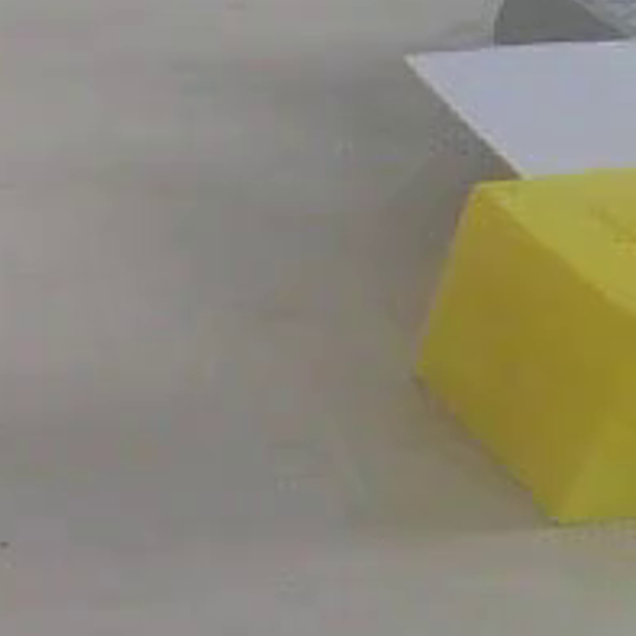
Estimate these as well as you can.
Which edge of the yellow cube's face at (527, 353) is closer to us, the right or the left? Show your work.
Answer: Normal (right, down, forward): (-0.84, 0.15, -0.52)
Result: Right
